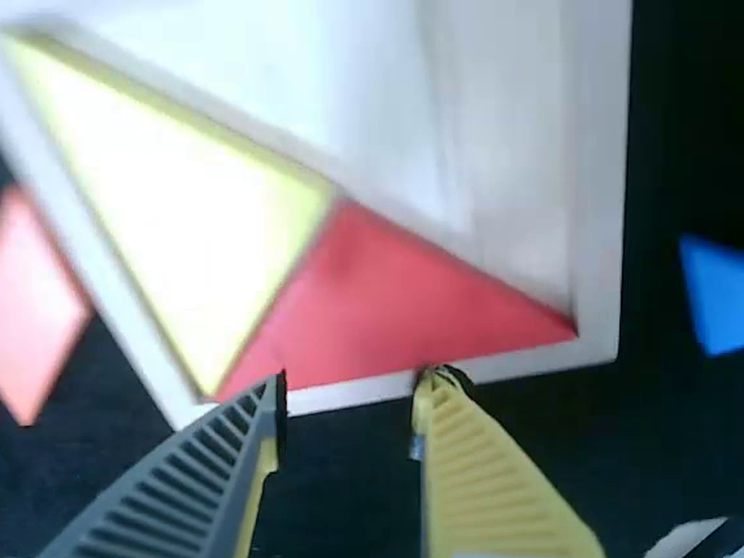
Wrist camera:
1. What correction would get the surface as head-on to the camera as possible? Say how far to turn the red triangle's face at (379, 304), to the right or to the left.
Turn it 4° to the left
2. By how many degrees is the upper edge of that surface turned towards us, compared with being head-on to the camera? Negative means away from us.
34
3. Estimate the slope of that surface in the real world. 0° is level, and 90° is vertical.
2°
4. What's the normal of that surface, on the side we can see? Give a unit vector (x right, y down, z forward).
[0.04, 0.53, -0.85]
